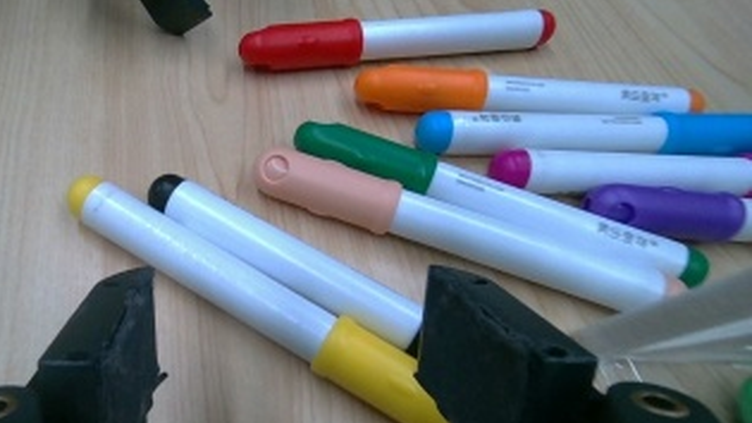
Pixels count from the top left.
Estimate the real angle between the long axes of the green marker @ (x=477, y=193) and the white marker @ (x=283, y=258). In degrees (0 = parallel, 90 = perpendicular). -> 9 deg
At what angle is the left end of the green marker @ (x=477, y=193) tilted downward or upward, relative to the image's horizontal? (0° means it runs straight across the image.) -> 20 deg up
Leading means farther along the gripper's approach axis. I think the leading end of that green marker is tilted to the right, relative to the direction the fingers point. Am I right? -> No
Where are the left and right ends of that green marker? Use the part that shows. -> (x=297, y=129) and (x=706, y=274)
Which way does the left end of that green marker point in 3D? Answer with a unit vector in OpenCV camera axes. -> x=-0.93, y=-0.36, z=-0.05
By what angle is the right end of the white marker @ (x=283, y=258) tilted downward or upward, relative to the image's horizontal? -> 29 deg down
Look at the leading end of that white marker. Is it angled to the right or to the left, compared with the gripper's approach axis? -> Left
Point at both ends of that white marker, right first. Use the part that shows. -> (x=420, y=333) and (x=151, y=186)
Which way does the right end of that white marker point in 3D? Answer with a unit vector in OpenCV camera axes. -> x=0.88, y=0.46, z=-0.05
